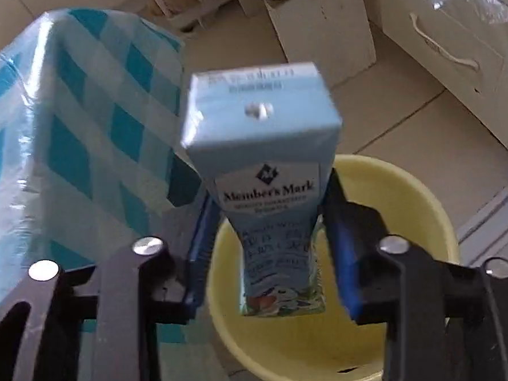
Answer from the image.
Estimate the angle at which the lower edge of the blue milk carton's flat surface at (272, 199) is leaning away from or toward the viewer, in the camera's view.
Away by 51 degrees.
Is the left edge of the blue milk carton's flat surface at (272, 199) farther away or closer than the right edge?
Closer.
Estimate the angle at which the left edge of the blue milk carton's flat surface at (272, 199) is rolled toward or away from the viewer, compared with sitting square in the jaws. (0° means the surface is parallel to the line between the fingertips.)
Toward by 6 degrees.
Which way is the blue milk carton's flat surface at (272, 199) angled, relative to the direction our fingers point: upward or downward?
Down.
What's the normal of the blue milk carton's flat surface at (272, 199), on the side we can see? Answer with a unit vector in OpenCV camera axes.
(0.07, 0.76, -0.65)
